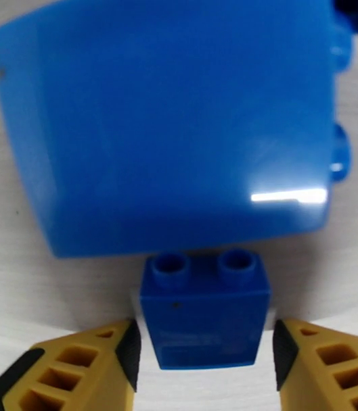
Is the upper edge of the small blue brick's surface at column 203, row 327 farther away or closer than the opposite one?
closer
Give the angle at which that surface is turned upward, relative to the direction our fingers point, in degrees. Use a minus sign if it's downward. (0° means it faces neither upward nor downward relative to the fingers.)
-1
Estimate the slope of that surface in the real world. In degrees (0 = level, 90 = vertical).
2 degrees
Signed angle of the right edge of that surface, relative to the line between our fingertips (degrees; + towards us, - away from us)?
-1
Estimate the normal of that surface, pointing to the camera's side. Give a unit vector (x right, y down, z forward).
[-0.04, 0.48, -0.88]
